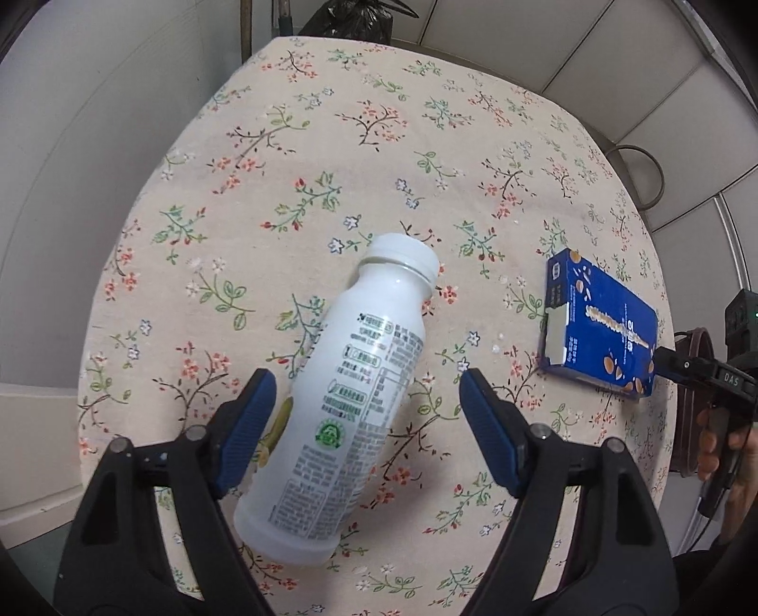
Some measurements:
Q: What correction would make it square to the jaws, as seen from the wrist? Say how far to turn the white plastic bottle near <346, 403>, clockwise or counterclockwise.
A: turn it counterclockwise by 26 degrees
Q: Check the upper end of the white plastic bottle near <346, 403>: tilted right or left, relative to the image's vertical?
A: right
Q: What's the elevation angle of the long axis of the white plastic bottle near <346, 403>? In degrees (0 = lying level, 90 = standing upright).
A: 4 degrees
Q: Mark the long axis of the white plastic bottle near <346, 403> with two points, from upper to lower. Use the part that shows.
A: <412, 238> and <277, 562>
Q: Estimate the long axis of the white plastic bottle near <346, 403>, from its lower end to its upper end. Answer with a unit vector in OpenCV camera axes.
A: (0.35, -0.87, 0.34)
